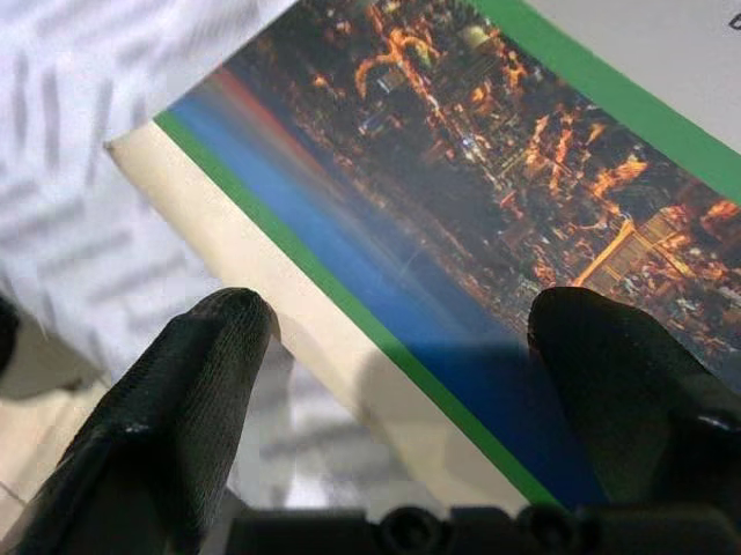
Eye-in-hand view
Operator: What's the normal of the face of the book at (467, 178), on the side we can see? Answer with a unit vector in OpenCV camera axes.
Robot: [-0.08, -0.17, -0.98]
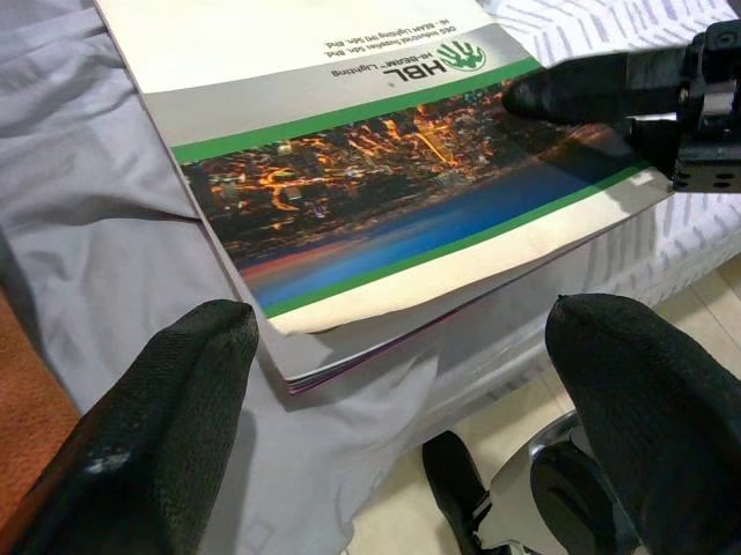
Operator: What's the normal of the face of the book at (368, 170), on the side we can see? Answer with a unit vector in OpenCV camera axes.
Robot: [0.17, -0.54, -0.82]
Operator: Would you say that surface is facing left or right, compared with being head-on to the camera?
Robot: Right
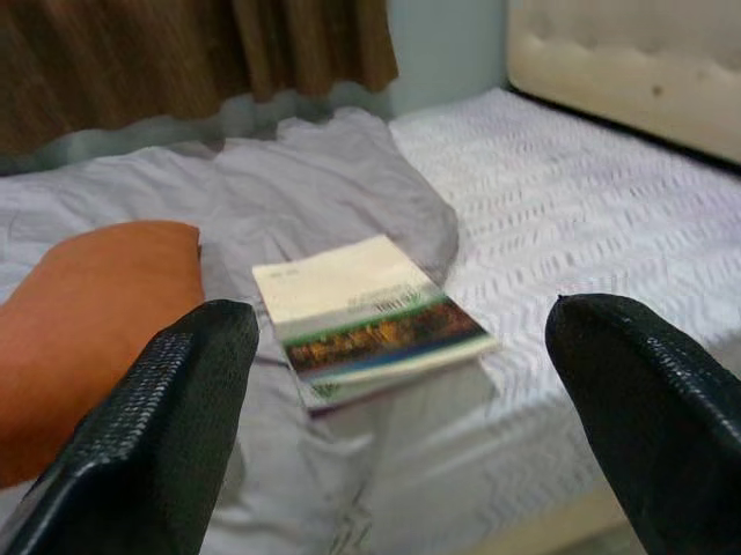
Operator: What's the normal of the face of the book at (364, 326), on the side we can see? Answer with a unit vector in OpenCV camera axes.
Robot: [-0.08, -0.85, -0.51]
